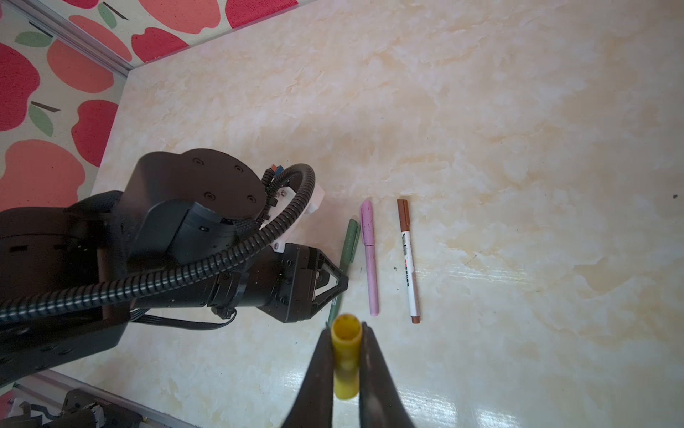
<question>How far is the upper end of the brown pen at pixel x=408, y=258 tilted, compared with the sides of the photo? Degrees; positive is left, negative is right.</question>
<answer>6</answer>
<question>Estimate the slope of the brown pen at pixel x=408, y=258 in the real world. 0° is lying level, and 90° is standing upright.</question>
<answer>1 degree</answer>
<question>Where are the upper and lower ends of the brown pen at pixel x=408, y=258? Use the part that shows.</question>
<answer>x=402, y=198 and x=416, y=323</answer>
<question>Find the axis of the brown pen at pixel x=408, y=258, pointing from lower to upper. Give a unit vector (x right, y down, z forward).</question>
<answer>[-0.05, -0.97, 0.24]</answer>
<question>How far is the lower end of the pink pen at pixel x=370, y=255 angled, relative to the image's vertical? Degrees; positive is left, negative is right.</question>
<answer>-5</answer>
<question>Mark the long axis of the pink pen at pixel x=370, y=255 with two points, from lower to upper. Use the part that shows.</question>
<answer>x=374, y=316 and x=365, y=199</answer>
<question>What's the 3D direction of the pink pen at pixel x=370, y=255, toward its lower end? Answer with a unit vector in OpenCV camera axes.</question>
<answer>[0.06, 0.97, -0.22]</answer>
